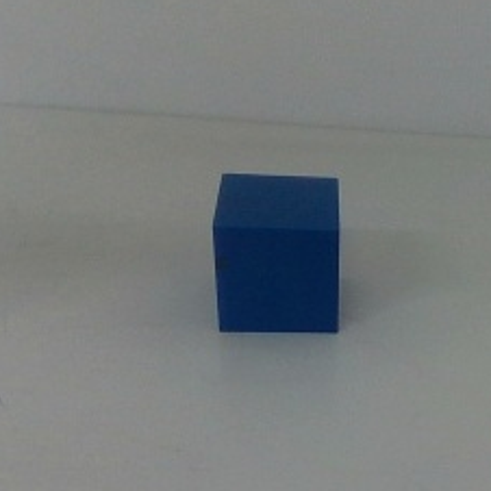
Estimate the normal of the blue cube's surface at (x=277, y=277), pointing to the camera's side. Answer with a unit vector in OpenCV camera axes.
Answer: x=-0.08, y=0.48, z=-0.87
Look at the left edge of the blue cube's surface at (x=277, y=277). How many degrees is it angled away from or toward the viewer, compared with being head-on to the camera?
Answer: 3 degrees away
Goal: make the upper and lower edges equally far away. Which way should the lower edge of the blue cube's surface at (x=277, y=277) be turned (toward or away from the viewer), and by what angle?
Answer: turn it 31 degrees toward the viewer
